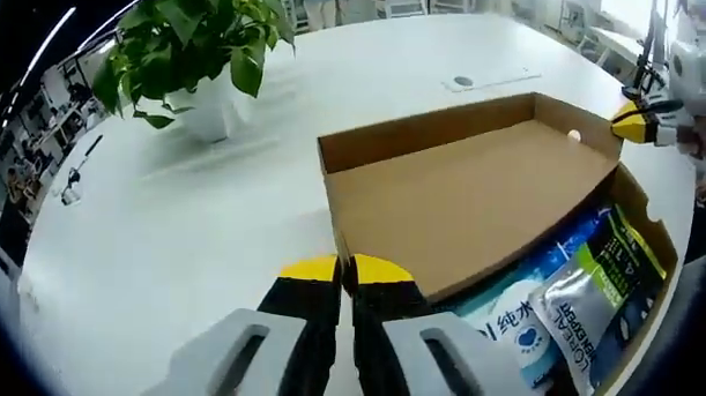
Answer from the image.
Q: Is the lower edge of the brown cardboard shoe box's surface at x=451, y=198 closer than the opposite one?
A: yes
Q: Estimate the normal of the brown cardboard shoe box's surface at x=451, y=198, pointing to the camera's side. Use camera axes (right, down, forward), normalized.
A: [-0.14, -0.72, -0.68]
